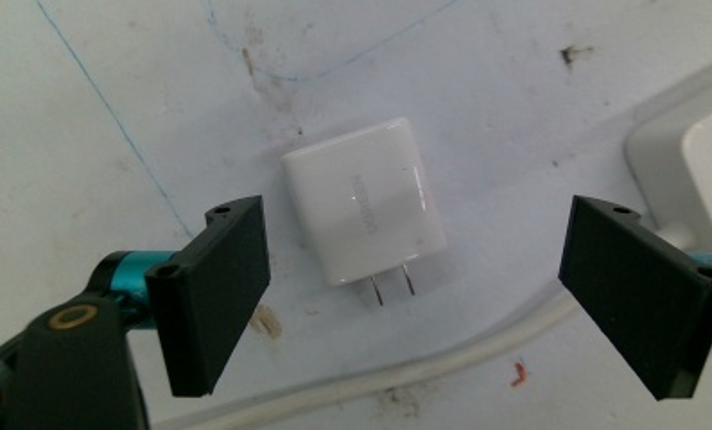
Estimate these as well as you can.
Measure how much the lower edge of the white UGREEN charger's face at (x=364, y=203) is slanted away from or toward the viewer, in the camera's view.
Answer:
5 deg away
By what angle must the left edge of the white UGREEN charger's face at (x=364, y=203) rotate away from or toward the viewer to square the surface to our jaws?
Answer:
turn it 3 deg away from the viewer
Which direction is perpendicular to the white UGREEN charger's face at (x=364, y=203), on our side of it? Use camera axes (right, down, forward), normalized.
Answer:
[-0.01, 0.12, -0.99]
